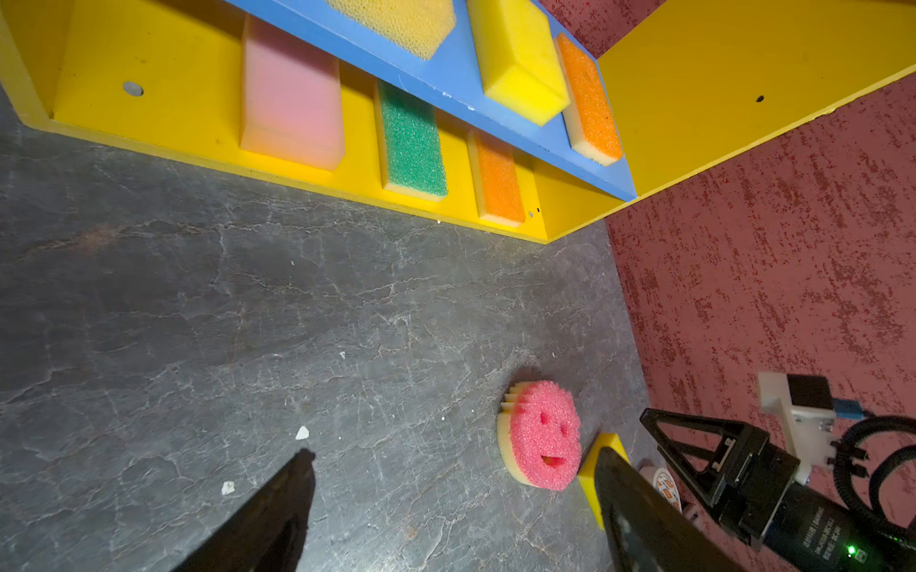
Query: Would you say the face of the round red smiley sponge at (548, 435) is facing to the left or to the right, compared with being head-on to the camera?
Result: Right
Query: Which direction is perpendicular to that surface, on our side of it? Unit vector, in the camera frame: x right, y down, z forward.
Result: (0.60, -0.28, -0.75)
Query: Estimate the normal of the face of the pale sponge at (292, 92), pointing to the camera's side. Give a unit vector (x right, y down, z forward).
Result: (0.62, -0.27, -0.74)
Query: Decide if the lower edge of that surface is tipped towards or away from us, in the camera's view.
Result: Towards
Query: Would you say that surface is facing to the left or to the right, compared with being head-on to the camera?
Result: Right
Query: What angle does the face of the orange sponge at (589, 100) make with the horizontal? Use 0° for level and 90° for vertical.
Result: 2°
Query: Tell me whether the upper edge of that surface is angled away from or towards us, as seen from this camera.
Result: Away
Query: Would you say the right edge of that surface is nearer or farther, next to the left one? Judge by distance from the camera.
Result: Farther
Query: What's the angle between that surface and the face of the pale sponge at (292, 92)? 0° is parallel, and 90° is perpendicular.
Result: 1°
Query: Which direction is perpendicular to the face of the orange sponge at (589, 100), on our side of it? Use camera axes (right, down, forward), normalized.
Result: (0.60, -0.27, -0.75)
